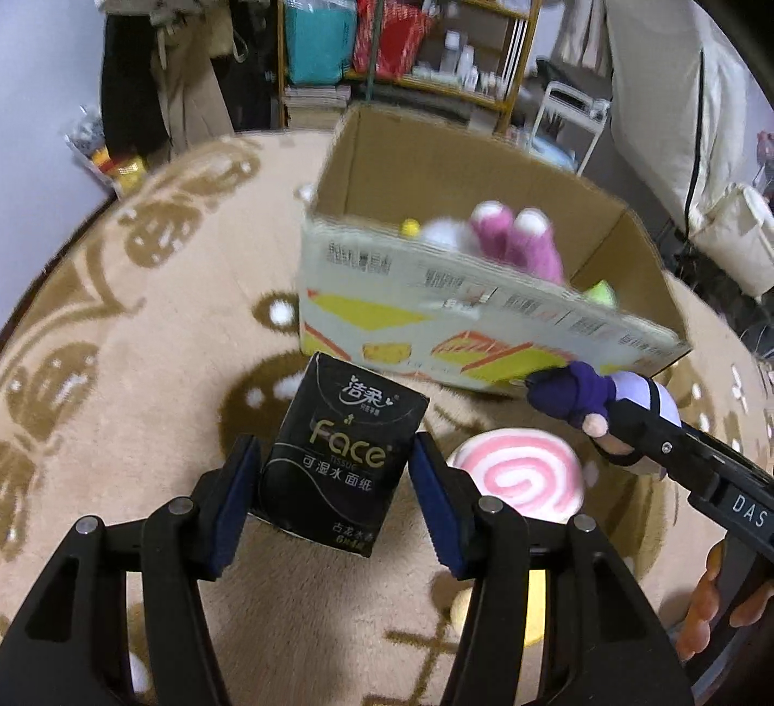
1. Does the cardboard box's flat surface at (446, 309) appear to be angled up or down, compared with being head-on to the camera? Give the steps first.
Normal (right, down, forward): x=-0.11, y=0.88, z=-0.47
Result: Down.
